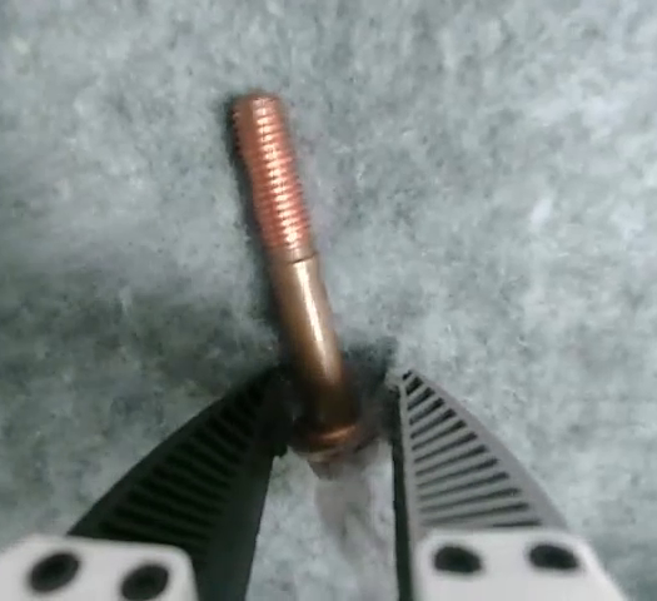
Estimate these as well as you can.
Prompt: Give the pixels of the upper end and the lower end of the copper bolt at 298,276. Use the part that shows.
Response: 254,94 and 340,452

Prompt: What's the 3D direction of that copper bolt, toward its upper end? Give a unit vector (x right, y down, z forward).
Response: [-0.21, -0.94, -0.26]

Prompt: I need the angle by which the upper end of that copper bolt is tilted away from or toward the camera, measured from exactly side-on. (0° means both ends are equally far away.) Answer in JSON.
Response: {"direction": "toward", "degrees": 13}

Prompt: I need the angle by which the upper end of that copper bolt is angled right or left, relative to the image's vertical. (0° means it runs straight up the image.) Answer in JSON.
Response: {"direction": "left", "degrees": 13}

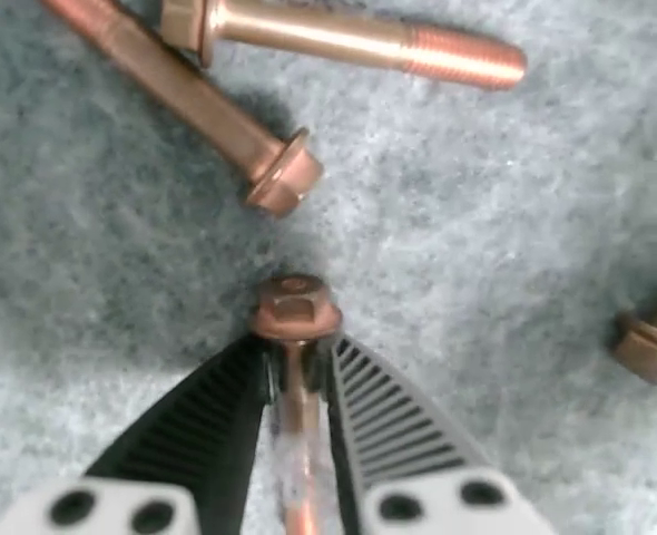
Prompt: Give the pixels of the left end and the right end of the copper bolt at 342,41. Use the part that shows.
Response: 160,19 and 526,64

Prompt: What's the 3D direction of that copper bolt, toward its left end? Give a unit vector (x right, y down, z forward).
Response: [-0.95, -0.01, -0.30]

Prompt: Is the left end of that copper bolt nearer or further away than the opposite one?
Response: Nearer.

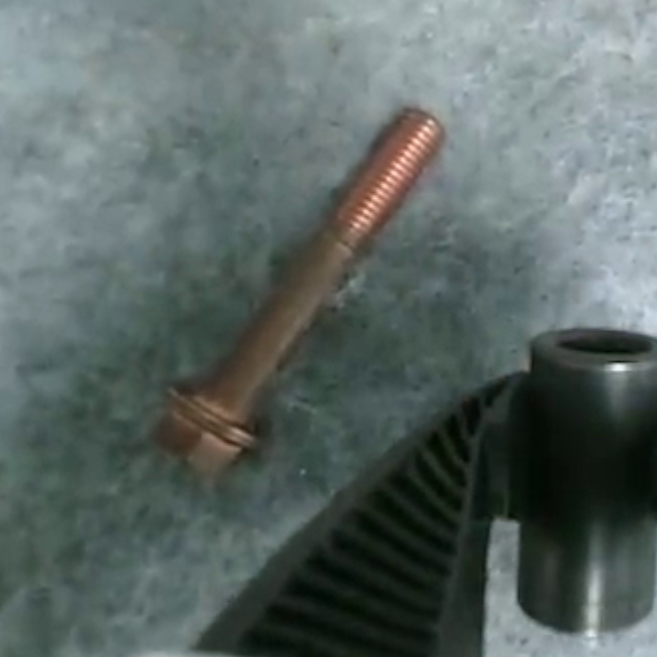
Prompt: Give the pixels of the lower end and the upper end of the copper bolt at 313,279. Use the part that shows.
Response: 182,461 and 430,115

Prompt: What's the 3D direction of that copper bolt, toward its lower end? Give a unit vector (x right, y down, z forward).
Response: [-0.55, 0.84, -0.04]

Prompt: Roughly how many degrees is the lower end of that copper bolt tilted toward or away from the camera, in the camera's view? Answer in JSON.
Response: {"direction": "toward", "degrees": 4}

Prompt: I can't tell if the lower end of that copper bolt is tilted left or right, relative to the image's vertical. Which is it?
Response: Left.

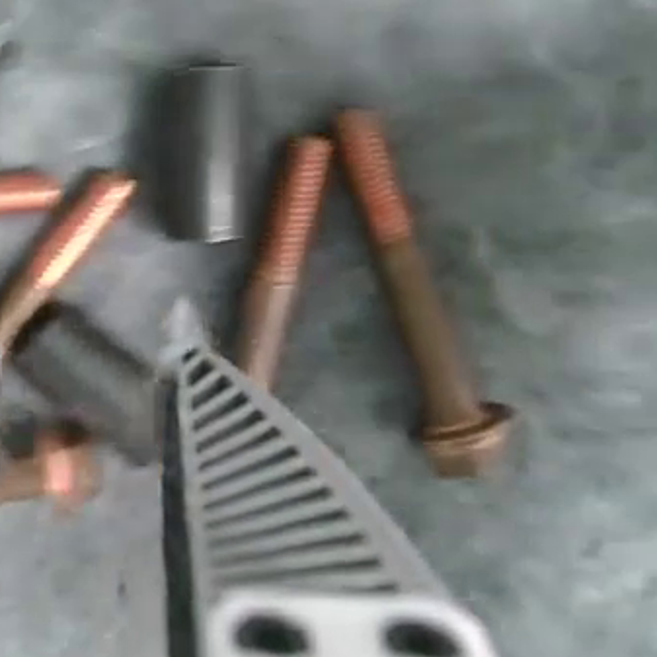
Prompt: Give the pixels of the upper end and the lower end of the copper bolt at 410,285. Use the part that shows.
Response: 348,110 and 478,474

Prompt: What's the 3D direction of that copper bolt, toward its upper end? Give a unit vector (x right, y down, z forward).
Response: [-0.30, -0.95, -0.12]

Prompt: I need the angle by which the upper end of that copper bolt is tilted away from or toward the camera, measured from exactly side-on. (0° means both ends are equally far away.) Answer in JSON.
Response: {"direction": "toward", "degrees": 6}

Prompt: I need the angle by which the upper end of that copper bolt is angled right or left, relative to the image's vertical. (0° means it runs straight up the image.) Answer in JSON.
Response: {"direction": "left", "degrees": 20}

